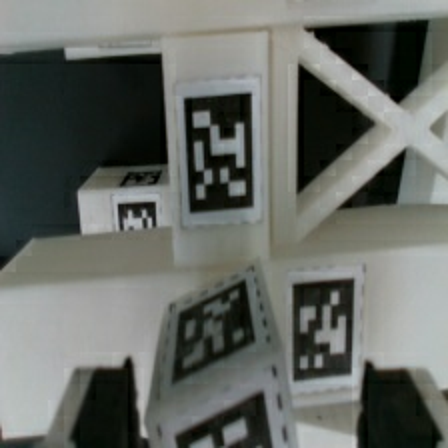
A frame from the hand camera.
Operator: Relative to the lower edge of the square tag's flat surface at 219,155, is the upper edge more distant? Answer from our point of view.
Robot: No
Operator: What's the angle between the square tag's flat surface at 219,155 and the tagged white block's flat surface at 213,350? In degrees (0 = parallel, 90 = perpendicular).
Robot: 88 deg
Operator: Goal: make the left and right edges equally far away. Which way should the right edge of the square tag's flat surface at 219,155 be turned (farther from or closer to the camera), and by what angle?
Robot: Turn it 1 deg closer to the camera
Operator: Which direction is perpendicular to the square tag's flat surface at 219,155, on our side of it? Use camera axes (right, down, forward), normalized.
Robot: [0.03, 0.28, -0.96]
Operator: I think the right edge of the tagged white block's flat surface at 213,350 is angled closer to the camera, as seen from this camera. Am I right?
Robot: Yes
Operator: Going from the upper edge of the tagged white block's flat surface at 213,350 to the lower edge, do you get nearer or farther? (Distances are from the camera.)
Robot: Nearer
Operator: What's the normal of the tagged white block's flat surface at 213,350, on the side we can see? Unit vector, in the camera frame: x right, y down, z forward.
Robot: [-0.27, -0.91, -0.31]
